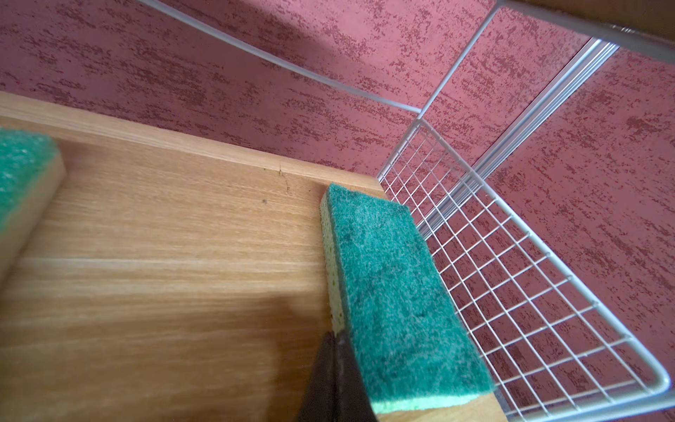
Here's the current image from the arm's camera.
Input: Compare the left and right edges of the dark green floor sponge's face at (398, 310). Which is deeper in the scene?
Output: Right.
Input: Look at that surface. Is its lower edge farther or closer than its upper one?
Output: Closer.
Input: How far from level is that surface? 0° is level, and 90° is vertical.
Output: 2°.
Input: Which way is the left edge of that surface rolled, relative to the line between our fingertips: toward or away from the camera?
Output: Toward.
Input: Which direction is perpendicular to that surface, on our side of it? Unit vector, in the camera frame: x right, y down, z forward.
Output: (0.39, -0.68, -0.61)
